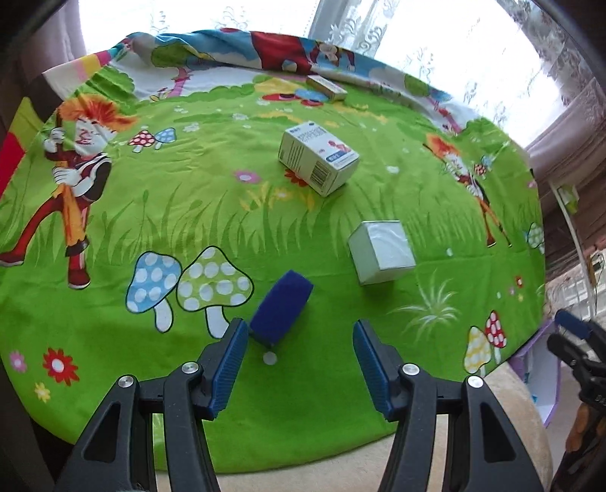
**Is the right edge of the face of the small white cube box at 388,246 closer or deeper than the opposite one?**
deeper

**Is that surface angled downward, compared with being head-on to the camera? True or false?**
false

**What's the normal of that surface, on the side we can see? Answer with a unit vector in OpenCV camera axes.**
[0.26, -0.45, -0.85]

